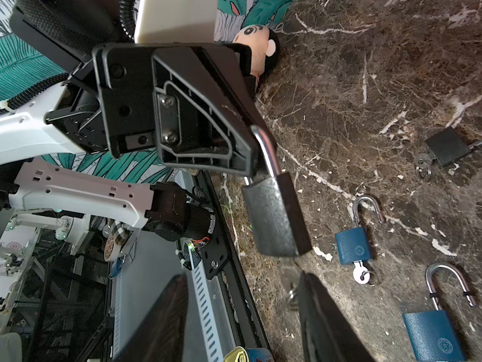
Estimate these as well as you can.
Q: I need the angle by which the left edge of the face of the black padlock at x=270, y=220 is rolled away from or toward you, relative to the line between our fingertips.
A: 52° away
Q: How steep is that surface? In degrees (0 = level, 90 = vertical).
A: 28°
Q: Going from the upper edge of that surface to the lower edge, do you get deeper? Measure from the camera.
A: yes
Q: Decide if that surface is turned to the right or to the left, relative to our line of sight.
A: left
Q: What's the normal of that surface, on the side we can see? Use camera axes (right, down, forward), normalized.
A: (-0.78, 0.19, -0.59)
